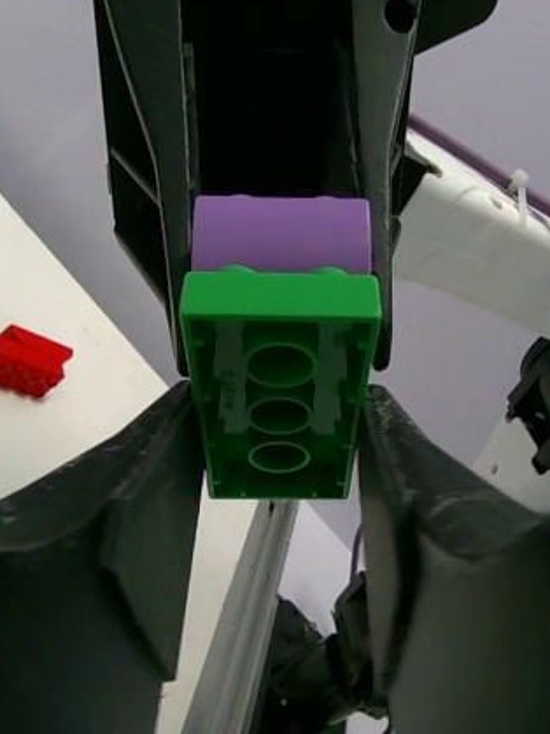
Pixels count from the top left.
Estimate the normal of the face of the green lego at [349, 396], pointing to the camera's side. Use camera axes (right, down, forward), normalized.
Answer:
(0.00, 0.76, -0.65)
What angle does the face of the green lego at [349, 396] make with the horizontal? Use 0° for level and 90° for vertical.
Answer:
78°
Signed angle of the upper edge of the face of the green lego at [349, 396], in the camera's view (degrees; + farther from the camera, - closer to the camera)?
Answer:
-52
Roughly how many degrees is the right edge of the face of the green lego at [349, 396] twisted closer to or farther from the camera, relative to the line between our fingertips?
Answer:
2° farther from the camera
